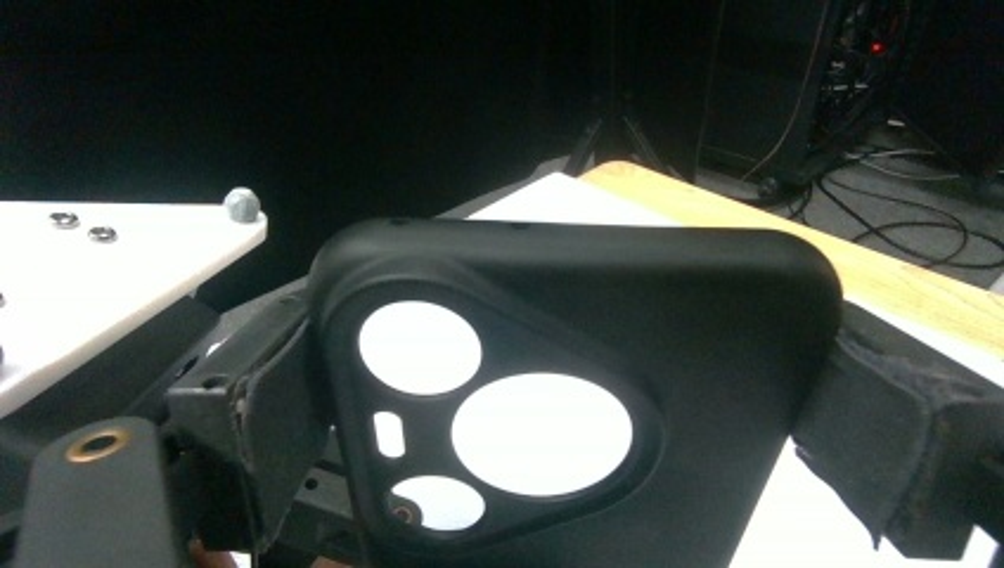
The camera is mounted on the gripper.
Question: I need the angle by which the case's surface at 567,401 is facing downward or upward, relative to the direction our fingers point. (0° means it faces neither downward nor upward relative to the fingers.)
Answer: 6 deg downward

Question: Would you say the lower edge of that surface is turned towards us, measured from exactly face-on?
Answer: no

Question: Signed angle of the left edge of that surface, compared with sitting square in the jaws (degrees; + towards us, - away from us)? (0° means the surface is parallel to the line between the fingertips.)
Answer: -2

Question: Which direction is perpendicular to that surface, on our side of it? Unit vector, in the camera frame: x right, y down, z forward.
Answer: x=-0.03, y=0.41, z=-0.91

